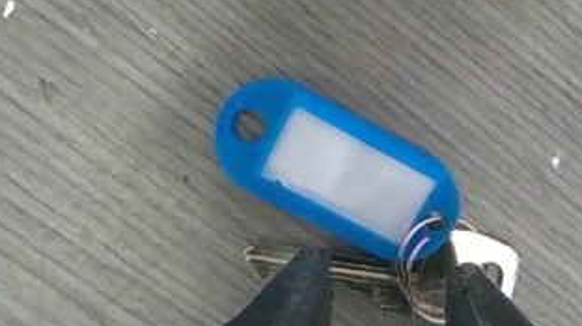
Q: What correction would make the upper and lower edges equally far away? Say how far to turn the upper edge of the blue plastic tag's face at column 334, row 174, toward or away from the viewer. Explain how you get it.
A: Normal (right, down, forward): (-0.02, 0.09, -1.00)
Result: Turn it 6 degrees away from the viewer
